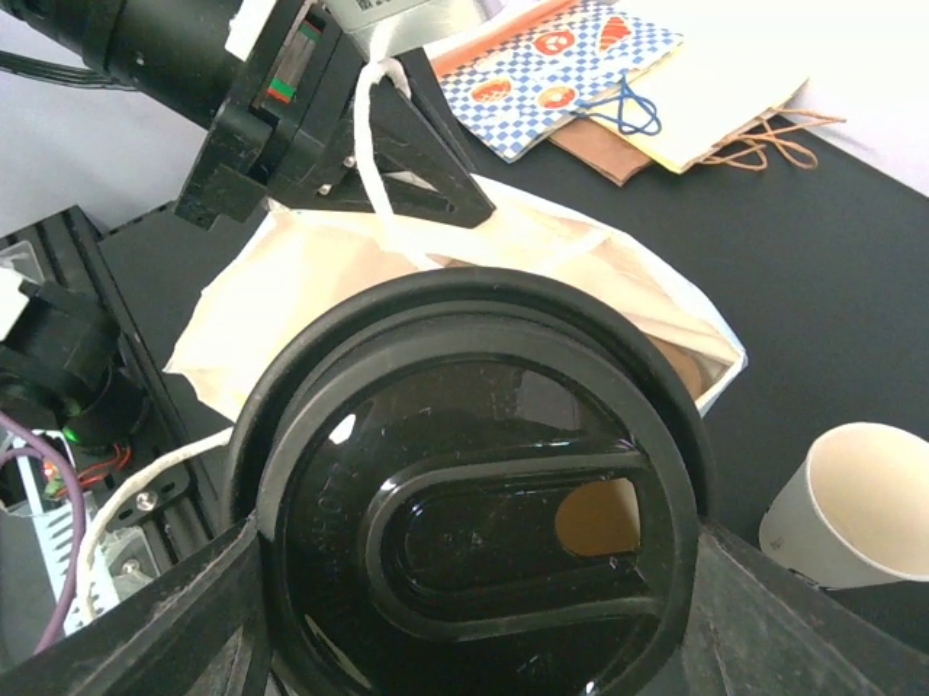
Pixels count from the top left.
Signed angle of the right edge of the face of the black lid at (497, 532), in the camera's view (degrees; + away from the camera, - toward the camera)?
9
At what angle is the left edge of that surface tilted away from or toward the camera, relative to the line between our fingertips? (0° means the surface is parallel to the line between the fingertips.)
6 deg toward the camera
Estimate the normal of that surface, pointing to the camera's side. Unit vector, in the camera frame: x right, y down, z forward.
(0.09, 0.05, -0.99)
